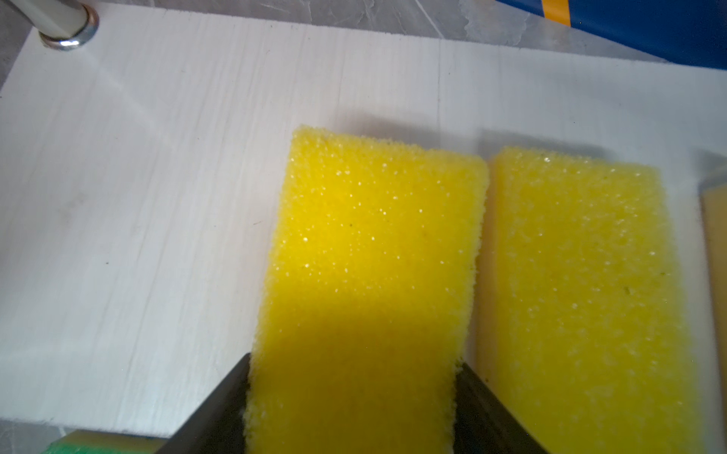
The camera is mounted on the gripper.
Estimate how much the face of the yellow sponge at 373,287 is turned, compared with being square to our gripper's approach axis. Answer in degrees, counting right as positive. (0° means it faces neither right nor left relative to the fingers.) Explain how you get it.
Normal (right, down, forward): x=0.04, y=-0.06, z=-1.00
Fingers: x=-0.04, y=-0.47, z=0.88
Result: 0
